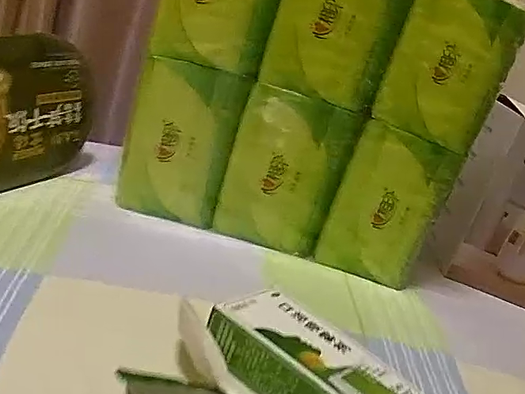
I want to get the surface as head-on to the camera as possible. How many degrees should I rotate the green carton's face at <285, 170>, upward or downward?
Turn it up by 17 degrees.

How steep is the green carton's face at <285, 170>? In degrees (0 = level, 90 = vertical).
90 degrees.

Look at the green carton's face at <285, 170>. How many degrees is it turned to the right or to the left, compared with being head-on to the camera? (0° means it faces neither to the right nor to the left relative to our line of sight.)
Left by 1 degree.

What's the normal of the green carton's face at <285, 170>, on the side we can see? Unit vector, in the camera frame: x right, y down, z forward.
(-0.06, 0.34, -0.94)

